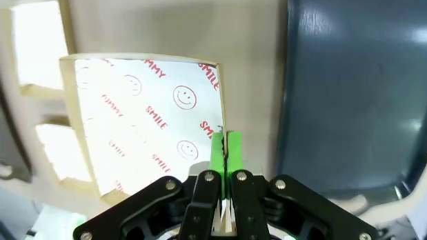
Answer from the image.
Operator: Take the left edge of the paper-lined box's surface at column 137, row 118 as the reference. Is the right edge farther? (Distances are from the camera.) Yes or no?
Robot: no
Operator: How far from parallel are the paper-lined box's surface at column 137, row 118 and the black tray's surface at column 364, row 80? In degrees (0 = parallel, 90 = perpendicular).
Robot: 6 deg
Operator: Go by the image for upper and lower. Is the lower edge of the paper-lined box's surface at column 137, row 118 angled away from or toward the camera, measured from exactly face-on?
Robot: away from the camera
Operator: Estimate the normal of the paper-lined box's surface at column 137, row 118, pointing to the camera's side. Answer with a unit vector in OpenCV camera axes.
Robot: (-0.17, 0.45, -0.88)
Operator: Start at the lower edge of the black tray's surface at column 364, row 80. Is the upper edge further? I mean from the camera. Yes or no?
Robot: no
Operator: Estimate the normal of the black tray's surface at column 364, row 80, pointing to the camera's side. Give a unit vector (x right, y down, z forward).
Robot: (-0.09, 0.51, -0.85)
